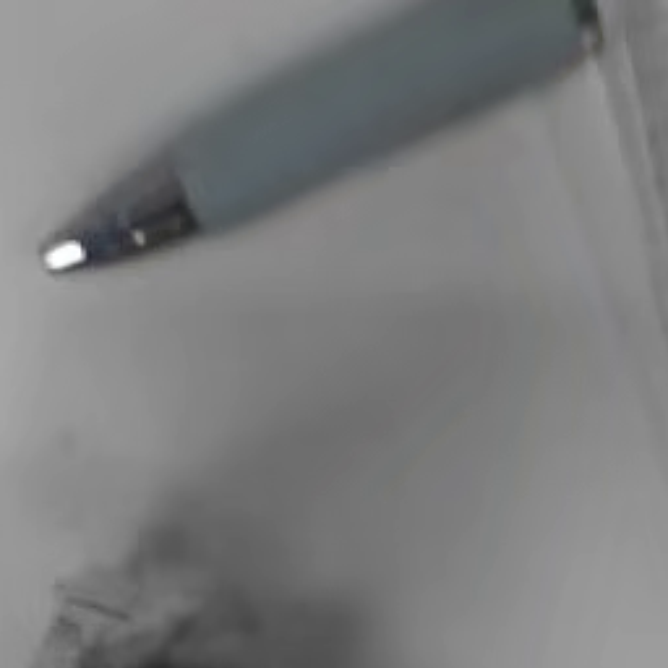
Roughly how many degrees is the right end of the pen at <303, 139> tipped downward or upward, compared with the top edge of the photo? Upward by 24 degrees
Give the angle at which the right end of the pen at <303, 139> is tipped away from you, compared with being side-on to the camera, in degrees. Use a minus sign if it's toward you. 2
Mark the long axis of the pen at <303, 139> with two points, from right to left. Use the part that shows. <597, 10> and <40, 253>
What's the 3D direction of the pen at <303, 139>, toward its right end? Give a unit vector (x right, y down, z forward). (0.93, -0.36, 0.00)
